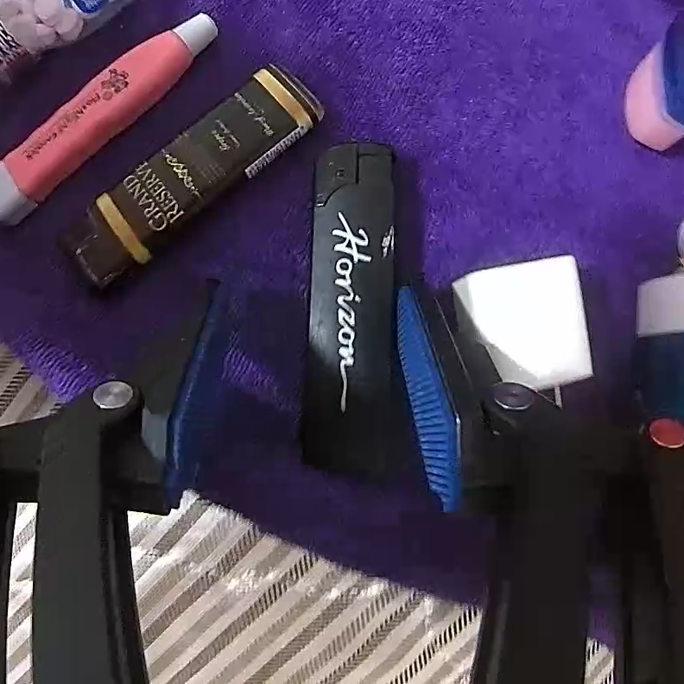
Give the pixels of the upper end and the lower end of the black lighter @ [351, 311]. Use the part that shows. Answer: [356, 143] and [344, 477]
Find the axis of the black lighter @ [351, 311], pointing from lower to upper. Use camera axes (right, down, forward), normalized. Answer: x=0.04, y=-1.00, z=0.02
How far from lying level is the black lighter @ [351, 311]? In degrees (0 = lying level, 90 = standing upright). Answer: 0 deg
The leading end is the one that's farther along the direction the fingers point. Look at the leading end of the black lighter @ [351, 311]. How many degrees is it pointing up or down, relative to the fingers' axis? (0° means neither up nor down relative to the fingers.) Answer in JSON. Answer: {"direction": "up", "degrees": 55}
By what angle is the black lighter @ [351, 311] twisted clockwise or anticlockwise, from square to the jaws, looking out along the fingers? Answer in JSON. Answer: {"direction": "clockwise", "degrees": 3}
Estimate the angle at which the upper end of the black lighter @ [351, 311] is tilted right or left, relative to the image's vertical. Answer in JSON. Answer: {"direction": "right", "degrees": 2}
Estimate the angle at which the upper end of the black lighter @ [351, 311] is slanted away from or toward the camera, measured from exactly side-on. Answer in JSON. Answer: {"direction": "away", "degrees": 5}
